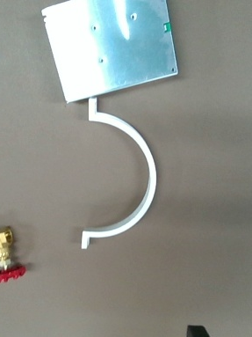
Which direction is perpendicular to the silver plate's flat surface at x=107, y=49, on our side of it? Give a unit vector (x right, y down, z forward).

(0.01, 0.21, -0.98)

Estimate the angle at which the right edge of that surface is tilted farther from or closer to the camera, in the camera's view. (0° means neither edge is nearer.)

Closer to the camera by 3 degrees.

